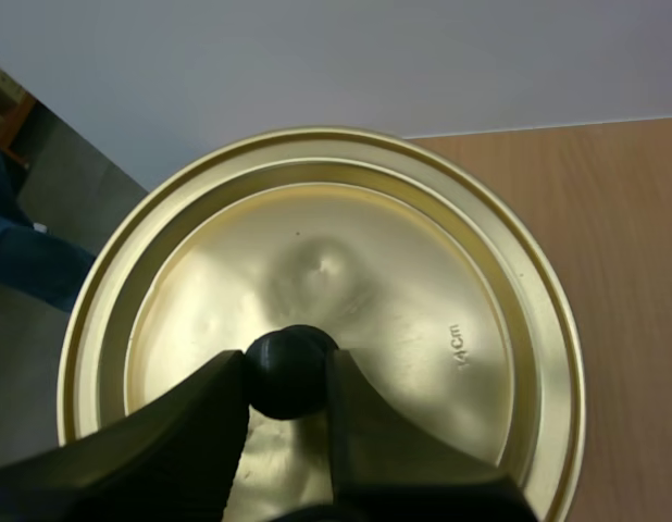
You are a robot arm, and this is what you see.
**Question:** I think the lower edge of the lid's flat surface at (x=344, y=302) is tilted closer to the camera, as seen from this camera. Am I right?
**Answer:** yep

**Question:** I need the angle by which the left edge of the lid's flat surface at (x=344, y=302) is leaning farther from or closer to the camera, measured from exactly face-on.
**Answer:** farther from the camera by 7°

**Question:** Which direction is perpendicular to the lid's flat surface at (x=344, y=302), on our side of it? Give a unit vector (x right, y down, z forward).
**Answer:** (-0.14, -0.24, -0.96)

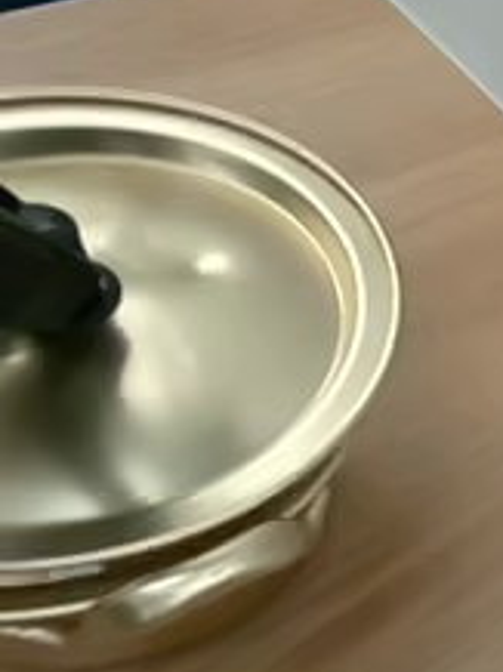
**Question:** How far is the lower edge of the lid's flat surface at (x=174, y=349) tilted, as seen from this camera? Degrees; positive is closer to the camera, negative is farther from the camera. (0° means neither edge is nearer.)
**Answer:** 41

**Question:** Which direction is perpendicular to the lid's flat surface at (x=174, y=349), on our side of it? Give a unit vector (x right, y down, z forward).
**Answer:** (-0.15, -0.66, -0.74)

